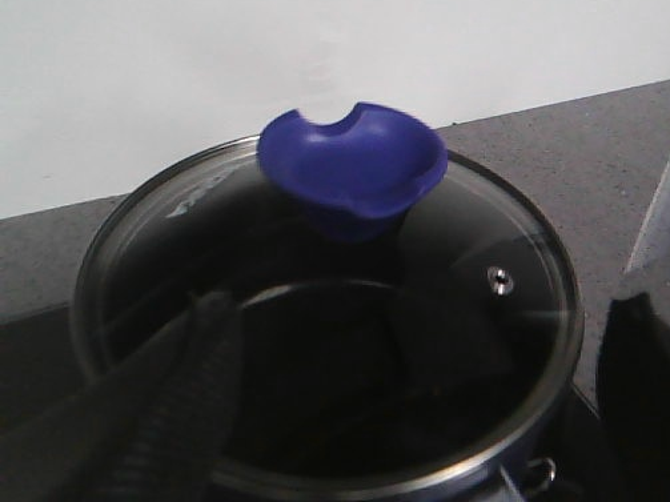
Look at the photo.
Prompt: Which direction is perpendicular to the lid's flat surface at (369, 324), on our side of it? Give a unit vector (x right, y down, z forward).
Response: x=0.00, y=-0.74, z=-0.67

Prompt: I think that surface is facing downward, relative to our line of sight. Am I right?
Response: No

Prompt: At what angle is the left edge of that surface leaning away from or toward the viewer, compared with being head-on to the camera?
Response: 2 degrees toward

